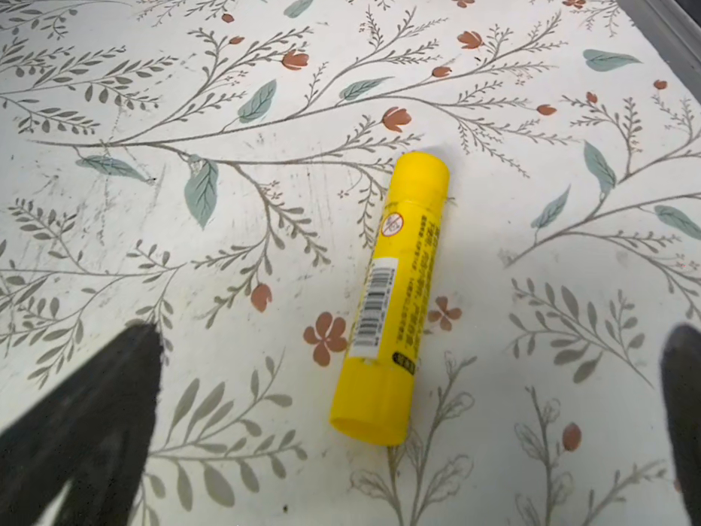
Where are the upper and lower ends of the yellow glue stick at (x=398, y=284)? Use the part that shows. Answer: (x=426, y=153) and (x=364, y=441)
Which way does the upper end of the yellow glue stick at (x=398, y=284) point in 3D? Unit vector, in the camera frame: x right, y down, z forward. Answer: (0.27, -0.88, 0.40)
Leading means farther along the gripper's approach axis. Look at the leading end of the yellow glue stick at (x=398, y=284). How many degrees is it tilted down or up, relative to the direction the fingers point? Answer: 18 degrees up
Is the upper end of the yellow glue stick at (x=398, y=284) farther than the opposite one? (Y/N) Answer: Y
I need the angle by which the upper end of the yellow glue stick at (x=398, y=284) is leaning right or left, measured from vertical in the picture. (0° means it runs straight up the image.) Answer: 12 degrees right
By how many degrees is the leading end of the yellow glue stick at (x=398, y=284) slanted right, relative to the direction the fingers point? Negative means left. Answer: 13
